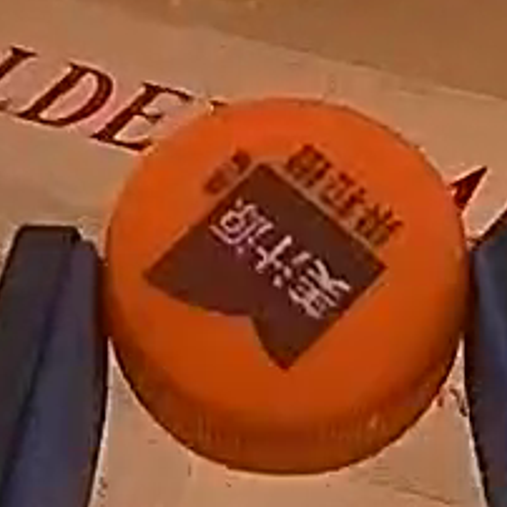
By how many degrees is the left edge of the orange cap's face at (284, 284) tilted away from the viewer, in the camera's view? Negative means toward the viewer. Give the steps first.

Normal (right, down, forward): x=-0.04, y=-0.38, z=-0.92
Result: 1

